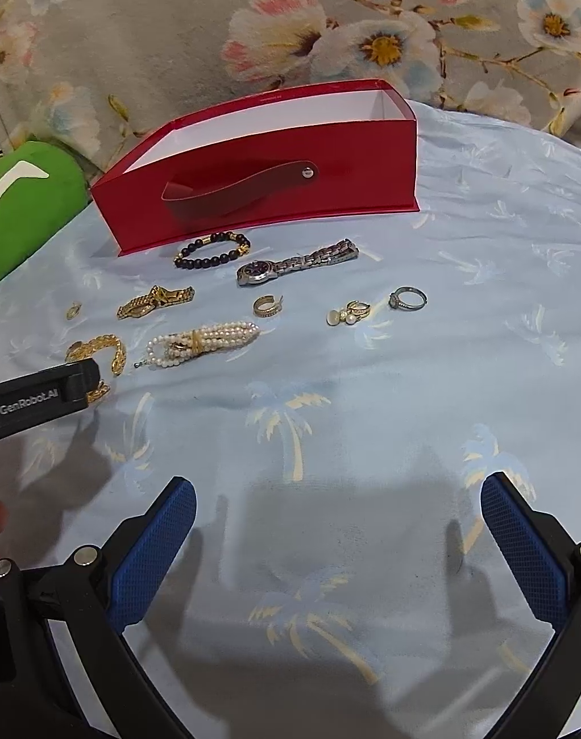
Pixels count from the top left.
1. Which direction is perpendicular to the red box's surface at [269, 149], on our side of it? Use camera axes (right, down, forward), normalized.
(-0.07, 0.83, -0.56)
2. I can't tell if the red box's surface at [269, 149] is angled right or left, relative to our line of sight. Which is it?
Left
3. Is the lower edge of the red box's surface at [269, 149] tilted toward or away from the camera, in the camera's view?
Away
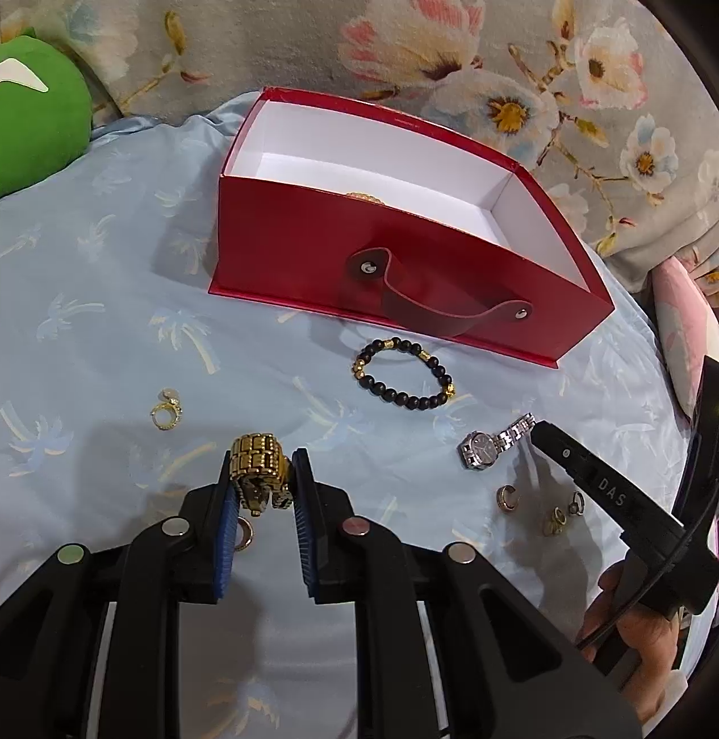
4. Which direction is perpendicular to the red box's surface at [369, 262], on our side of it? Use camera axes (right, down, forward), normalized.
(0.02, 0.84, -0.54)
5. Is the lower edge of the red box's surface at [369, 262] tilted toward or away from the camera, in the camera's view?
Away
